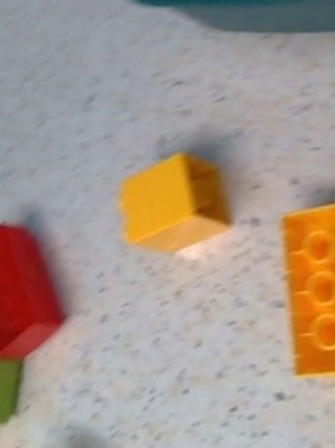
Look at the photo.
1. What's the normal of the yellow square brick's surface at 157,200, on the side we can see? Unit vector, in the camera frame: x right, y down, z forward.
[-0.60, -0.17, -0.78]
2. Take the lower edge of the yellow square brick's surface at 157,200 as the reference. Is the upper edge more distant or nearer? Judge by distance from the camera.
More distant
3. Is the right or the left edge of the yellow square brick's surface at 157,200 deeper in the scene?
Left
